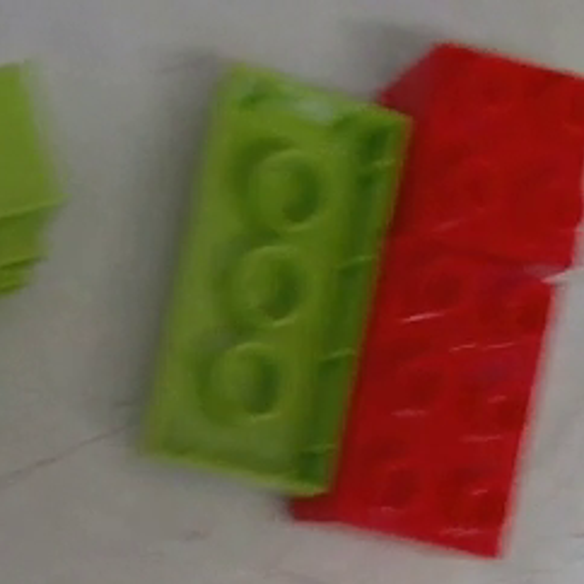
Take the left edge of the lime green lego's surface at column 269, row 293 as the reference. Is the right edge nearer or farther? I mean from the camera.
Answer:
farther
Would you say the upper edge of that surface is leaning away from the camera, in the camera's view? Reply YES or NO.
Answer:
YES
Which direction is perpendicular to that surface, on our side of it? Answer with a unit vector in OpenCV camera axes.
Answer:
x=0.35, y=-0.20, z=-0.92
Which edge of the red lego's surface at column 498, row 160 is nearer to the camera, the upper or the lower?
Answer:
lower
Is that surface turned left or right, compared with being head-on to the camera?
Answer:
right
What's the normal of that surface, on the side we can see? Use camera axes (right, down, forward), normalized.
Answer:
x=0.35, y=-0.21, z=-0.91
